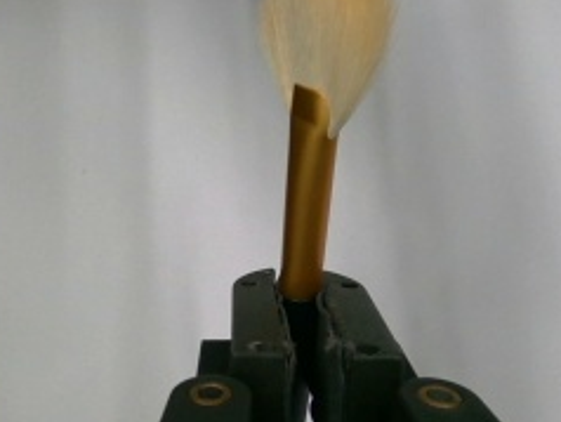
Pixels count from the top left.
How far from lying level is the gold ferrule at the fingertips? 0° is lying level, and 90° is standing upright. 42 deg
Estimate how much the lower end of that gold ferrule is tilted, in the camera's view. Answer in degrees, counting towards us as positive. -20
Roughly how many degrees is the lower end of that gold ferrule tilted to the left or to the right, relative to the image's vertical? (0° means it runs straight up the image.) 4 deg left
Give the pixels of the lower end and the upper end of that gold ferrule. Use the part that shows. 300,301 and 316,88
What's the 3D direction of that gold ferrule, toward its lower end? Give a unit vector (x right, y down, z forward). x=-0.05, y=0.93, z=0.36
